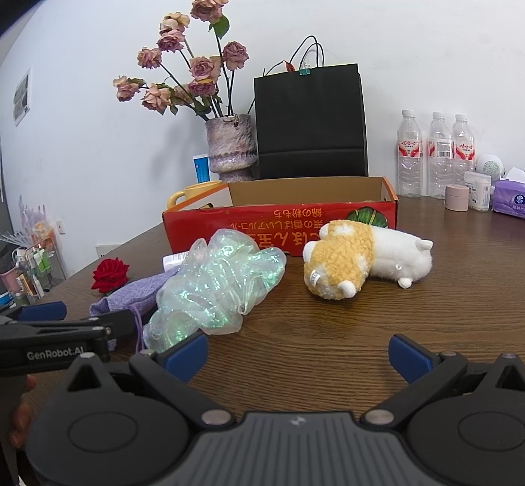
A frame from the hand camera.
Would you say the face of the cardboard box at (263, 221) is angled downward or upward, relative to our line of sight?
Down
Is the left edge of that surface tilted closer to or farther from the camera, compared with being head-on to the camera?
Farther
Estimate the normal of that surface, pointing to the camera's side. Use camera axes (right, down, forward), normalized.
x=-0.34, y=0.37, z=-0.87
